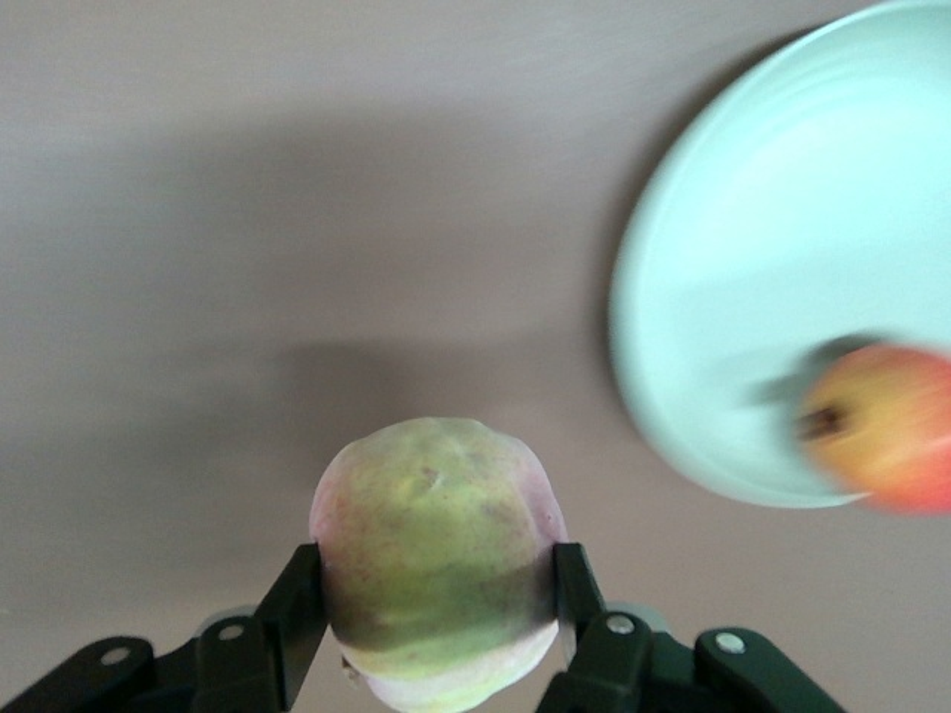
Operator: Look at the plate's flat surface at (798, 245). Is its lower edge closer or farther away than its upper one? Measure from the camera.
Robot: farther away
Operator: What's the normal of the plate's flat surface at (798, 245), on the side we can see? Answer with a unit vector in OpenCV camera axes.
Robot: (0.06, 0.39, -0.92)
